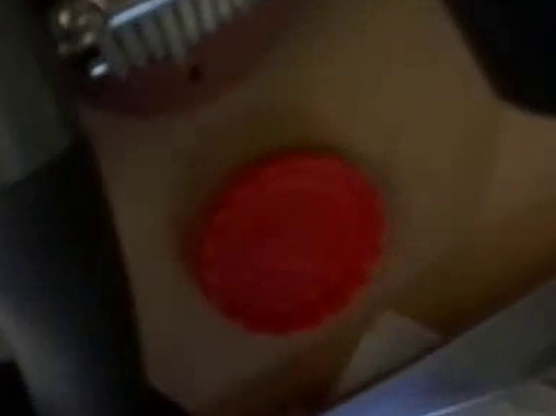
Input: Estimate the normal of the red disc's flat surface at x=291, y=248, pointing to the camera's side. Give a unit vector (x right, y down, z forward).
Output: [0.44, 0.27, -0.86]
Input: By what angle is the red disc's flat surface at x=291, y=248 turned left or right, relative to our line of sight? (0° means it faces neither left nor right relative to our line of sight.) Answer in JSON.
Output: {"direction": "right", "degrees": 28}
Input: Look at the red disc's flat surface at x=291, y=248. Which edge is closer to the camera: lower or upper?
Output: upper
